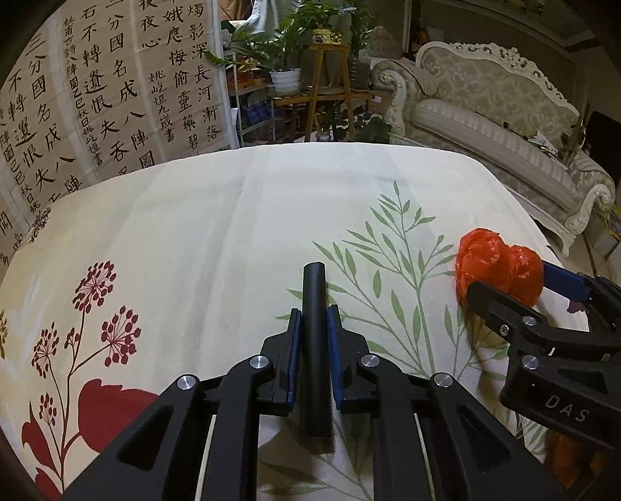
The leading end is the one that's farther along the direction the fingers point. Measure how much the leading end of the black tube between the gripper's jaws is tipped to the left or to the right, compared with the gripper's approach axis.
1 degree left
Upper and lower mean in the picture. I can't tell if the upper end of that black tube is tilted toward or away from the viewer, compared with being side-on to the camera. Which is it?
away
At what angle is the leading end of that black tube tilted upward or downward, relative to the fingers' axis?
35 degrees up
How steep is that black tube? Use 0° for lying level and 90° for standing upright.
1 degree
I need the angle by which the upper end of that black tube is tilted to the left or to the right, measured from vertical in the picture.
2 degrees left
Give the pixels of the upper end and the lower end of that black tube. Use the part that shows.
(x=312, y=262) and (x=317, y=437)
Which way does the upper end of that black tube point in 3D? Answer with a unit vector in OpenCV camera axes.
[-0.01, -0.76, 0.66]
